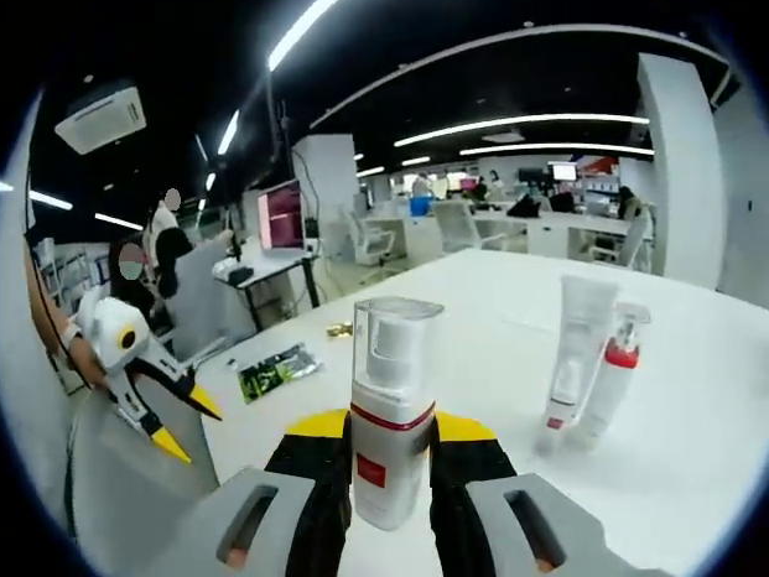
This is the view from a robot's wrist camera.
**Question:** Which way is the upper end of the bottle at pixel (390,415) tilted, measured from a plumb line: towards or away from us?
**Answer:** away from us

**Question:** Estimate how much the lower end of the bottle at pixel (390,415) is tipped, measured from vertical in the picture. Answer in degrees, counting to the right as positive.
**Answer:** -3

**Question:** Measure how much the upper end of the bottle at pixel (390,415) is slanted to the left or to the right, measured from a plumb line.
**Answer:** to the right by 13°

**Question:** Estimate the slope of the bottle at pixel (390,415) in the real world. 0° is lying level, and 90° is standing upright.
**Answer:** 71°

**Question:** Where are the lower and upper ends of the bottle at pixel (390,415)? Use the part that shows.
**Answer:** (383,530) and (396,297)

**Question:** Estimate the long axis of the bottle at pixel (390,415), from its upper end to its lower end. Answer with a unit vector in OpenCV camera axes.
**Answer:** (-0.04, 1.00, 0.05)

